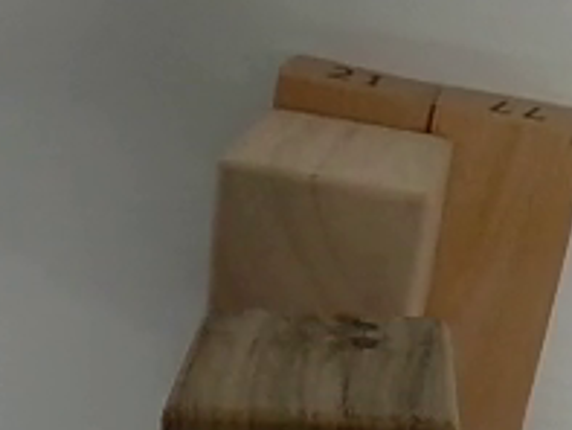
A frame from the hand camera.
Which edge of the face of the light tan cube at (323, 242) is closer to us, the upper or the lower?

upper

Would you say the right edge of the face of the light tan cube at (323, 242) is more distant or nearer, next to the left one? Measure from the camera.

nearer

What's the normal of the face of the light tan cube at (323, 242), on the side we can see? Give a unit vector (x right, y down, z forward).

[-0.20, 0.33, -0.92]

